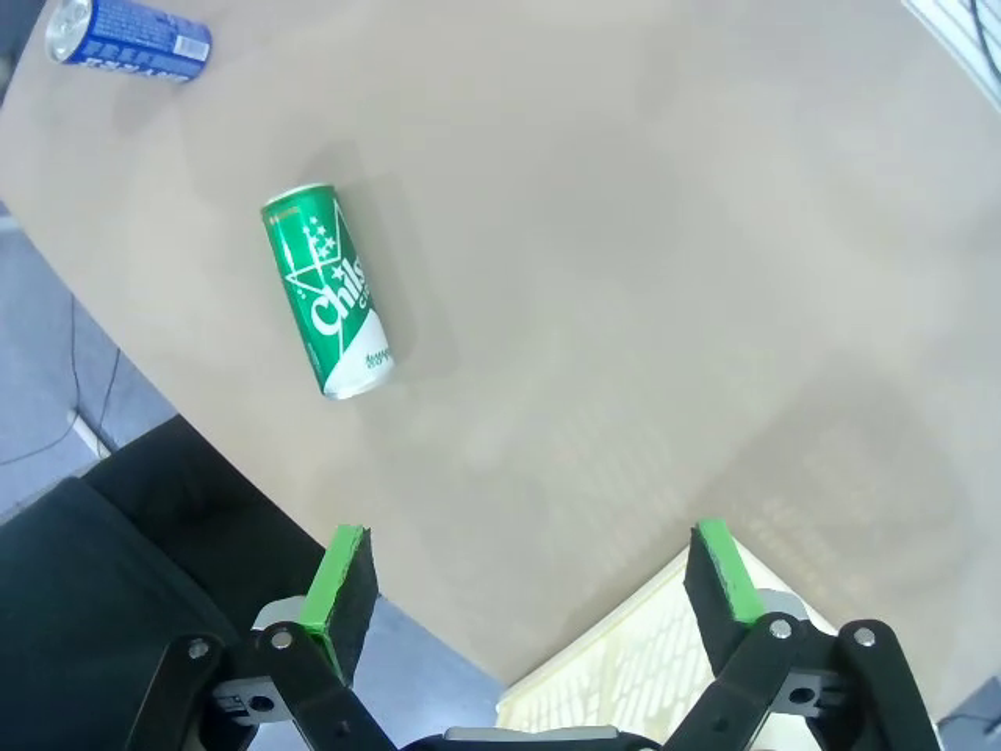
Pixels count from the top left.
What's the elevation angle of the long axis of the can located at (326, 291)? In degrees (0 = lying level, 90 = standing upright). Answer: 1°
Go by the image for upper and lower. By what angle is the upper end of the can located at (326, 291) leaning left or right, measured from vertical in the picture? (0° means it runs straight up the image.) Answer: Left by 17°
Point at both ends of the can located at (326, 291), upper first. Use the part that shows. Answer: (296, 188) and (358, 393)
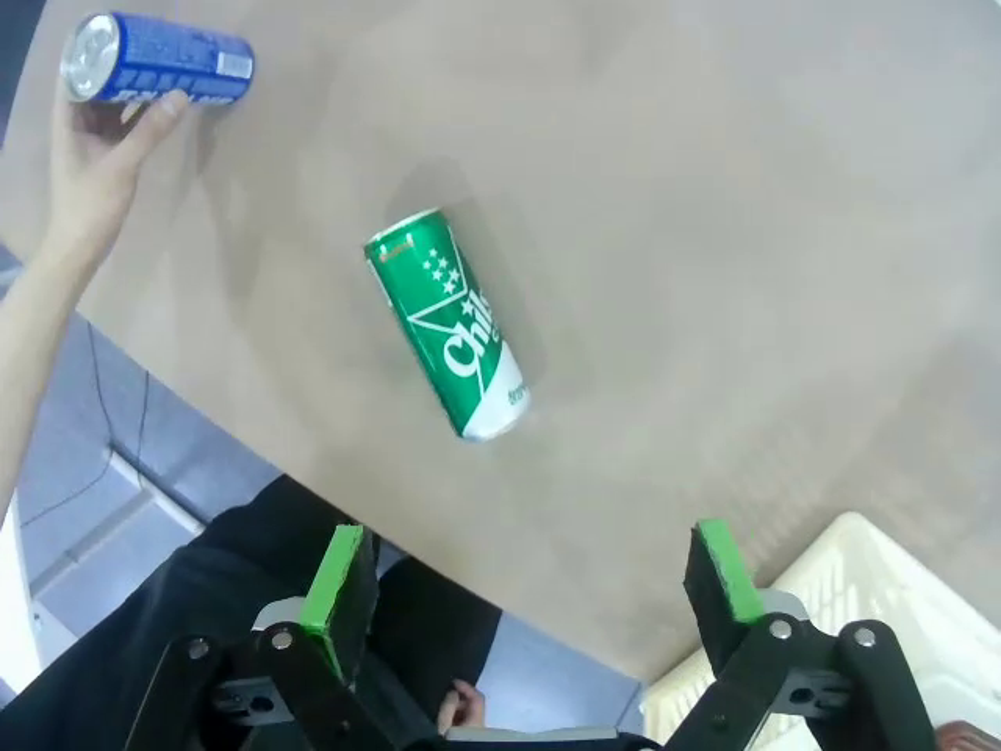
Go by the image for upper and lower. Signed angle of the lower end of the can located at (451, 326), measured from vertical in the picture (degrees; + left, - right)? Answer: -27
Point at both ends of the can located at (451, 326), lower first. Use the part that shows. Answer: (504, 430) and (397, 223)
